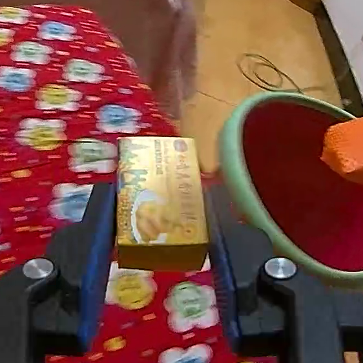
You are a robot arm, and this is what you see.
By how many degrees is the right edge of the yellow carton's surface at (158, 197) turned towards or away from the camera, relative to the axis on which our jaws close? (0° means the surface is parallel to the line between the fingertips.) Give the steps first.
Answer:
Normal (right, down, forward): [0.09, -0.60, -0.80]
Line between the fingertips: [1.00, 0.00, 0.05]
Result: 3 deg away from the camera
